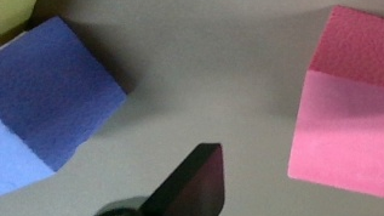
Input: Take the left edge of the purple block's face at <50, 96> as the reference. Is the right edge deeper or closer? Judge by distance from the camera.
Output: deeper
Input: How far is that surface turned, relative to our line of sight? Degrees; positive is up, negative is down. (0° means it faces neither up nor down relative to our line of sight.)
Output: 21
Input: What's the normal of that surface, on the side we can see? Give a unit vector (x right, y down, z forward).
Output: (0.70, -0.29, -0.65)
